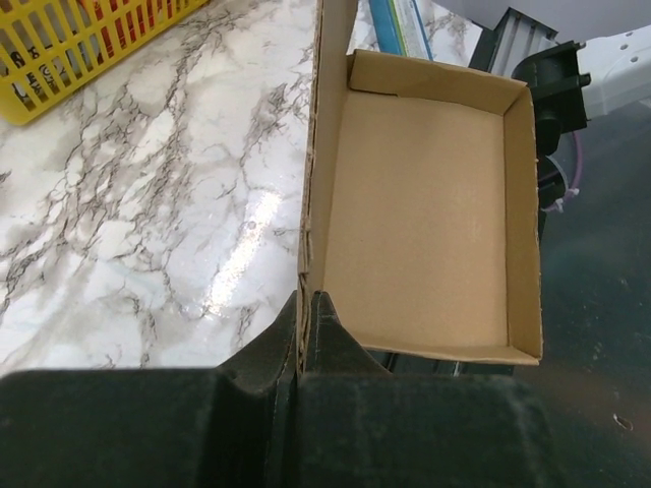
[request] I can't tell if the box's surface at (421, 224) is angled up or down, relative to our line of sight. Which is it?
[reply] Up
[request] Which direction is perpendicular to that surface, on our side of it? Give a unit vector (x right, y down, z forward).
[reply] (0.06, -0.28, -0.96)
